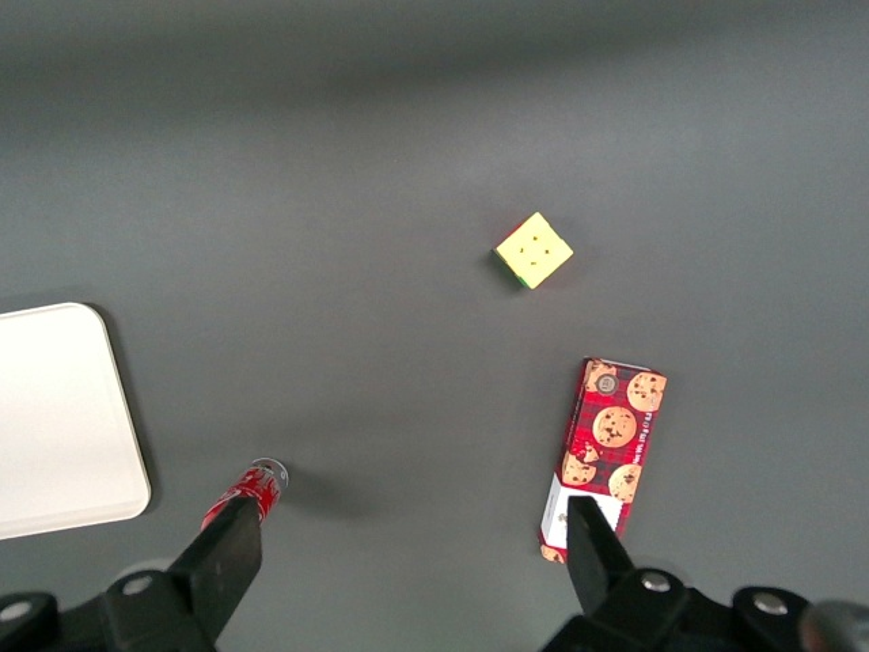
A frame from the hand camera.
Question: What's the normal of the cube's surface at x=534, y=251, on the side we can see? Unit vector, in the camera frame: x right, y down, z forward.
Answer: (-0.03, 0.16, -0.99)

